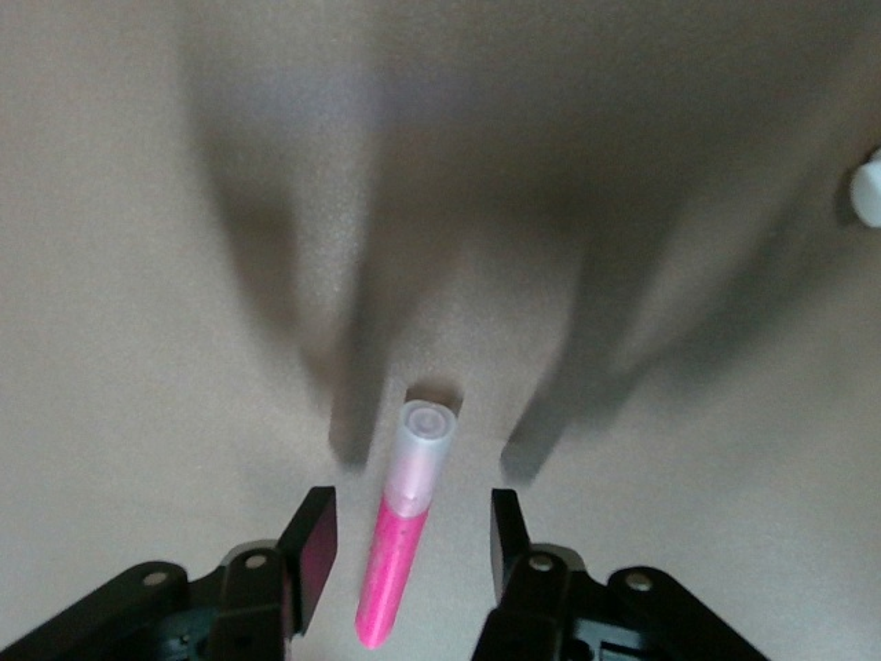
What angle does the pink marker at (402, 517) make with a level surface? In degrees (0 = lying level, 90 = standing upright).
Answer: 2 degrees
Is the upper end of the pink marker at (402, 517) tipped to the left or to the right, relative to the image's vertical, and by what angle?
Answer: to the right by 15 degrees
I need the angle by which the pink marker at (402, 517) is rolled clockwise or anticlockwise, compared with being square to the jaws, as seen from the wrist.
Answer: clockwise by 15 degrees
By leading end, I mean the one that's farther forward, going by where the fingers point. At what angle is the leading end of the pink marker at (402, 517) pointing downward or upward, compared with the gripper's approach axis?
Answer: downward by 58 degrees
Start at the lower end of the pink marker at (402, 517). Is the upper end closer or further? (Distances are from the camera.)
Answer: closer
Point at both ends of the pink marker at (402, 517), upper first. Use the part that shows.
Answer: (432, 403) and (368, 647)
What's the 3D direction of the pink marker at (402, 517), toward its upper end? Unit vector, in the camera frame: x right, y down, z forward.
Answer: (0.20, -0.79, -0.58)
